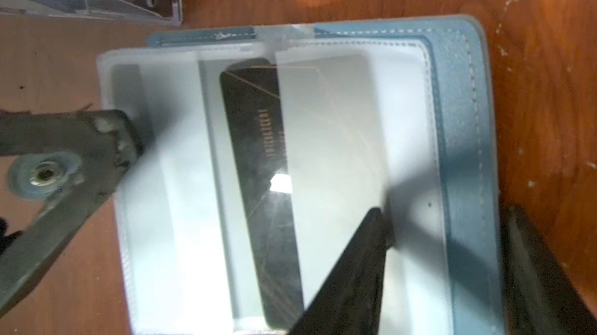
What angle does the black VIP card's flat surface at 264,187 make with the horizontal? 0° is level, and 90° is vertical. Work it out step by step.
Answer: Normal (right, down, forward): [-0.57, 0.40, -0.72]
Up: [-0.70, 0.35, -0.62]
Result: 10 degrees
